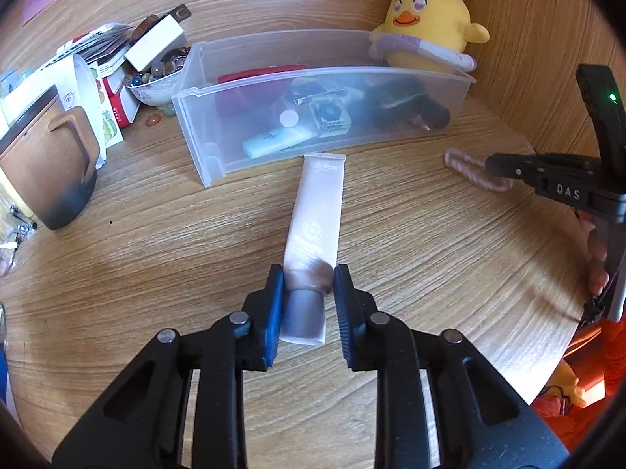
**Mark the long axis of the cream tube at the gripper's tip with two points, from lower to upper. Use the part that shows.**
(298, 344) and (325, 152)

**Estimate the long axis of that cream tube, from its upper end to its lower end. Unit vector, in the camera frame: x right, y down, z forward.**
x=-0.12, y=0.83, z=-0.55

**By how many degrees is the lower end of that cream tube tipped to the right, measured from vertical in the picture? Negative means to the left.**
-8

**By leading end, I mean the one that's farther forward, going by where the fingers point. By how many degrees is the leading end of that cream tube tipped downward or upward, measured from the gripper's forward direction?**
upward by 36 degrees

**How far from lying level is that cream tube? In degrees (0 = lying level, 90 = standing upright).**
2 degrees

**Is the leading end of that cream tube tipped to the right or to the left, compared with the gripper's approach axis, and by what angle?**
to the right by 9 degrees

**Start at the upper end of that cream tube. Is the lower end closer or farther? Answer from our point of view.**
closer

